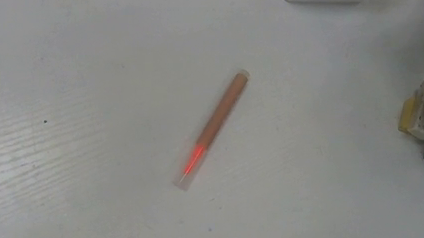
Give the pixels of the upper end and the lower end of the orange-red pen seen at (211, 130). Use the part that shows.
(245, 70) and (179, 187)
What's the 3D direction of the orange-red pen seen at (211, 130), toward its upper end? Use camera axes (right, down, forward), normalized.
[0.47, -0.82, 0.34]
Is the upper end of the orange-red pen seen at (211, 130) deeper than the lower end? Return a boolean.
True
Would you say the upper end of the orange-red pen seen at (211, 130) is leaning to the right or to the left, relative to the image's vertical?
Right
